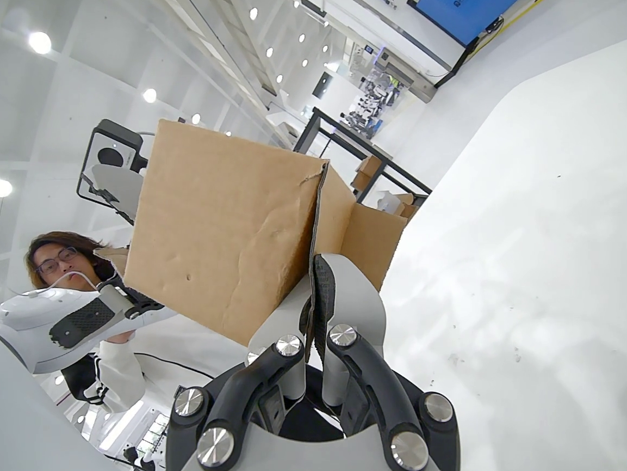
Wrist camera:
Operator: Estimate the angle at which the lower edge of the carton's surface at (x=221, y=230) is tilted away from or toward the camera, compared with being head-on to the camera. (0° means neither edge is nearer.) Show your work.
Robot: Normal (right, down, forward): [-0.28, -0.06, -0.96]
Result: Toward by 5 degrees
